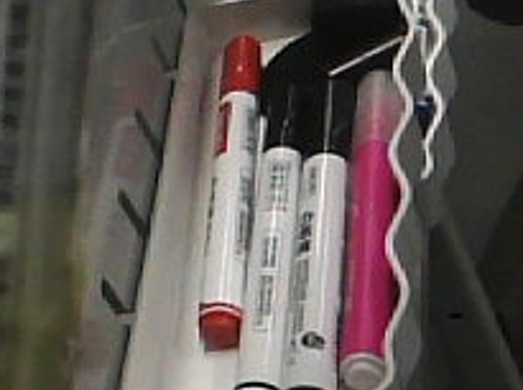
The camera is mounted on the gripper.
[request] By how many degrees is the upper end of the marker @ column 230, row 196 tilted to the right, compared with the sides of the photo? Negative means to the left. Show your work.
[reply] Ends: upper column 242, row 36; lower column 219, row 351
Result: 4
